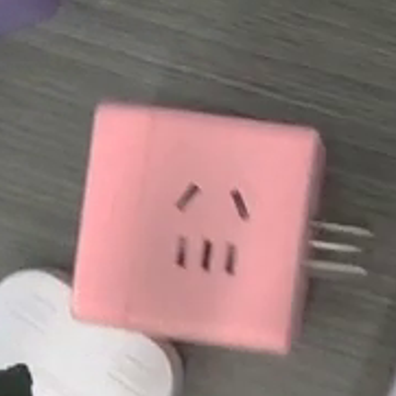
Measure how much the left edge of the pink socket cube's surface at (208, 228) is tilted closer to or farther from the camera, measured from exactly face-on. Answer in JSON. {"direction": "farther", "degrees": 10}
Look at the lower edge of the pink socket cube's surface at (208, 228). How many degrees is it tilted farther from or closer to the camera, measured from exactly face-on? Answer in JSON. {"direction": "closer", "degrees": 2}
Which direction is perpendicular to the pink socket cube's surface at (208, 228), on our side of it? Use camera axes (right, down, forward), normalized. x=-0.18, y=-0.06, z=-0.98
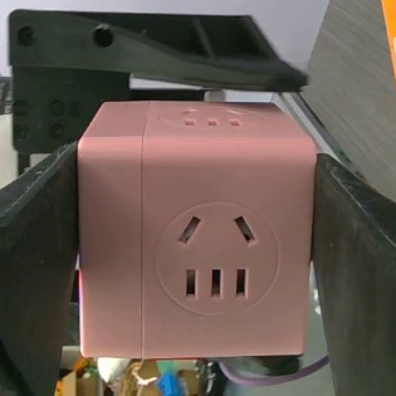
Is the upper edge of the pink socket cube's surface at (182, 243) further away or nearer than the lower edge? nearer
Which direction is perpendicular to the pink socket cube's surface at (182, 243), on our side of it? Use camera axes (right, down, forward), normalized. x=0.02, y=0.33, z=-0.94
